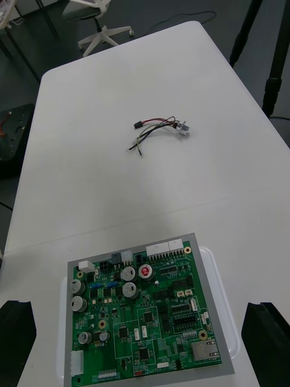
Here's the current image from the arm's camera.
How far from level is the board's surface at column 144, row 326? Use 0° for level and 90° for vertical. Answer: 2°.
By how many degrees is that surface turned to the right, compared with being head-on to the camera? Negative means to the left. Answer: -14
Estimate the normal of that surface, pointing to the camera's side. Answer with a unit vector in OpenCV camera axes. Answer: x=-0.24, y=-0.51, z=-0.83
